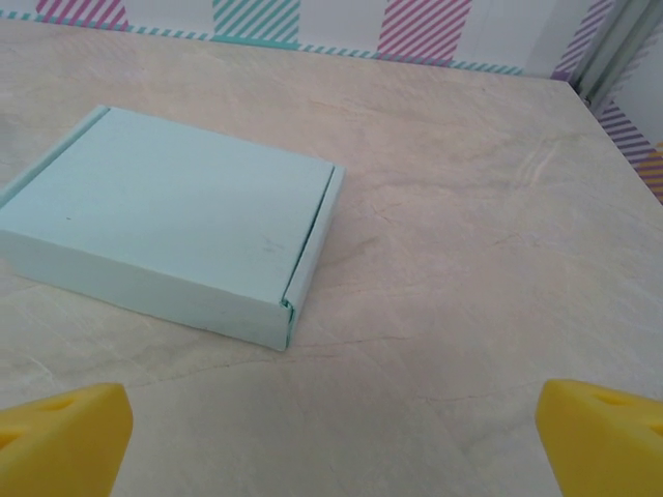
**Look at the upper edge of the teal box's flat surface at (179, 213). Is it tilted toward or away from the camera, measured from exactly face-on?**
away from the camera

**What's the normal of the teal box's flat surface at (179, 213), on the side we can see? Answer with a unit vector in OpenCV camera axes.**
x=0.12, y=-0.62, z=-0.77

